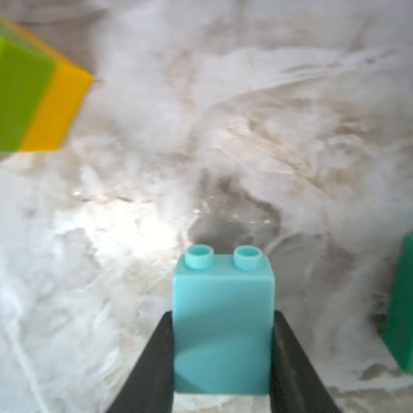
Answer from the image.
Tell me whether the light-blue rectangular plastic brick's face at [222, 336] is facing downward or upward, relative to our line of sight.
Down
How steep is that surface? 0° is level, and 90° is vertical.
5 degrees
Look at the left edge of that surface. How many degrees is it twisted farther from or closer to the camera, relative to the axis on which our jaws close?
1 degree farther
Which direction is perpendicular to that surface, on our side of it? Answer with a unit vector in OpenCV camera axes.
(-0.08, 0.21, -0.97)
